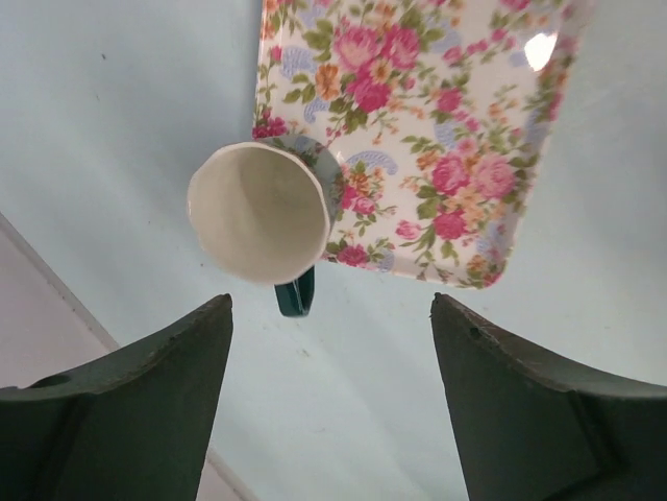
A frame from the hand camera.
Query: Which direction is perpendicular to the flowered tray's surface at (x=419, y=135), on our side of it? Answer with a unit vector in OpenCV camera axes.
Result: (-0.15, 0.34, -0.93)
